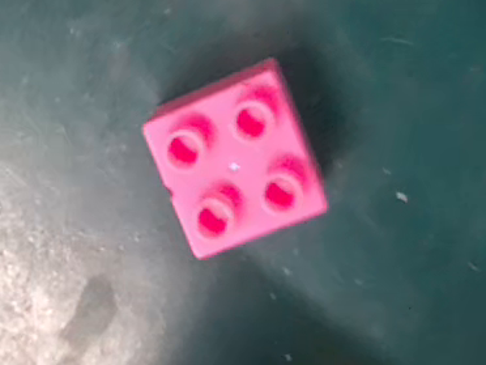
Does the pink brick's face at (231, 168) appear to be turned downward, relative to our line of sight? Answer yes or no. yes
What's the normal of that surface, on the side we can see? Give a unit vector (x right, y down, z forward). x=-0.02, y=0.22, z=-0.97
